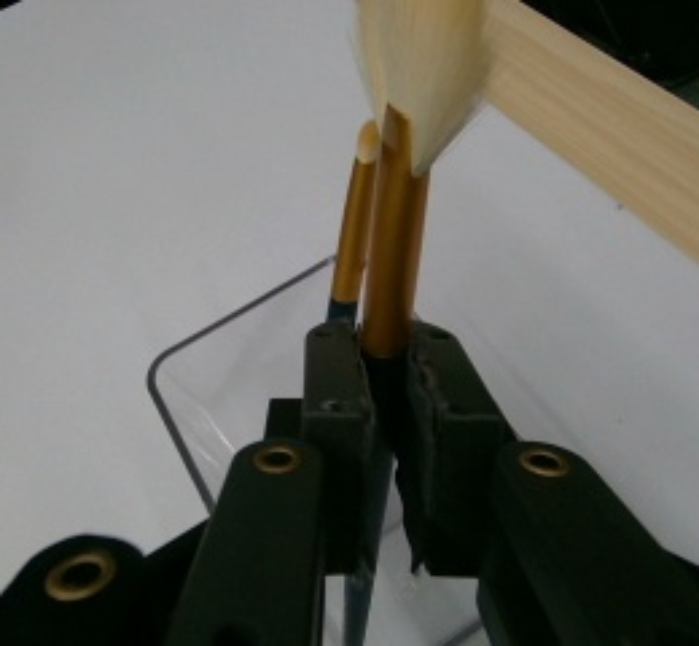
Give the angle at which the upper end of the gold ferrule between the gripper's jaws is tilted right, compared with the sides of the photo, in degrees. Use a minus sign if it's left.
4
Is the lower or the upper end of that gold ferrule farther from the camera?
The lower end
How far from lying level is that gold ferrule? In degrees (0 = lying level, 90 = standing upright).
50°
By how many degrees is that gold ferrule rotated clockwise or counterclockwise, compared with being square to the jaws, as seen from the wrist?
Clockwise by 1°
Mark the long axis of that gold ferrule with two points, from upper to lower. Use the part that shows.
(405, 109) and (386, 357)
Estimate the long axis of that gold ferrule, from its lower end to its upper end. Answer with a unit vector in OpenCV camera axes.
x=0.05, y=-0.94, z=-0.34
